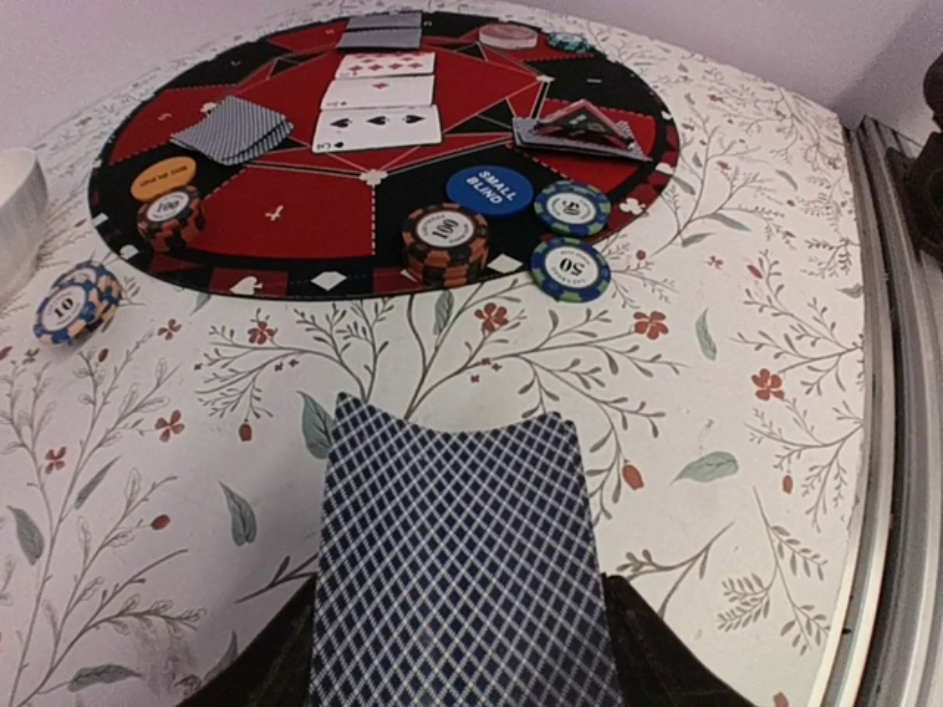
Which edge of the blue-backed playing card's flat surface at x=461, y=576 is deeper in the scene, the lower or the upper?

The upper edge

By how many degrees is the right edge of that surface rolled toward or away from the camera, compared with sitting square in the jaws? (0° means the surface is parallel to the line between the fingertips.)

3 deg away from the camera

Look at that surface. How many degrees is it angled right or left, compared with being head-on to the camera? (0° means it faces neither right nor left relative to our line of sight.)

2 deg right

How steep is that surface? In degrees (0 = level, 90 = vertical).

13 deg

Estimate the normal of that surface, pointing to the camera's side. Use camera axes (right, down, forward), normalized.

(0.05, -0.76, -0.65)

